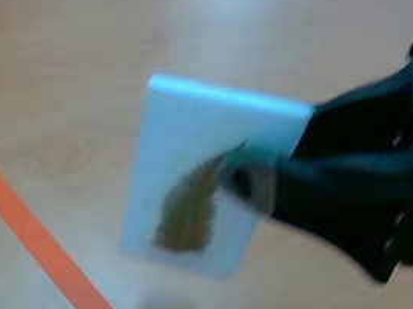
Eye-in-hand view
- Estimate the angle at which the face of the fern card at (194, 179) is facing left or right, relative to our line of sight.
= Left by 5 degrees
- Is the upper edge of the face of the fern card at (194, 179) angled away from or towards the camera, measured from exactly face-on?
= Towards
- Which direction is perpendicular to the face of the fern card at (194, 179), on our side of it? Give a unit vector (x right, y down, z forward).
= [-0.06, 0.52, -0.85]
